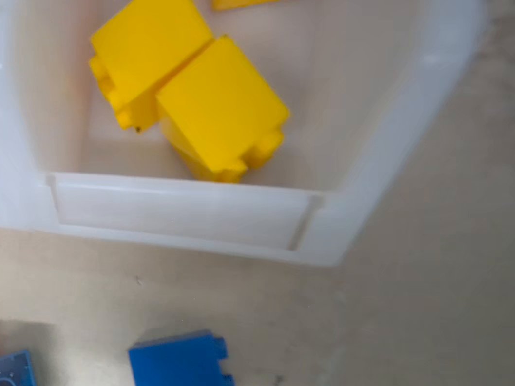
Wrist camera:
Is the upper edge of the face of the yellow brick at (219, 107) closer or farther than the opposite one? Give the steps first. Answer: Normal (right, down, forward): (0.20, -0.21, -0.96)
Result: farther
